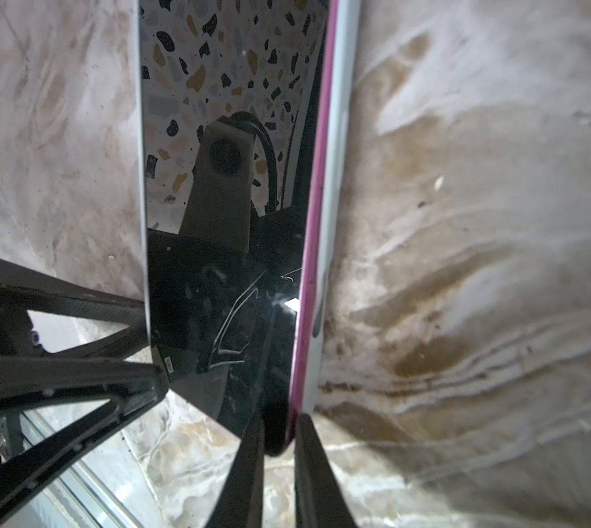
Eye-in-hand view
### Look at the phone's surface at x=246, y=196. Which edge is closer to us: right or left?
Right.

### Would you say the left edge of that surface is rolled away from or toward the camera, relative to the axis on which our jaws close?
Away.

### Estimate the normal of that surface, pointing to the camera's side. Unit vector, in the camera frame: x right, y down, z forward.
x=-0.45, y=0.18, z=-0.88

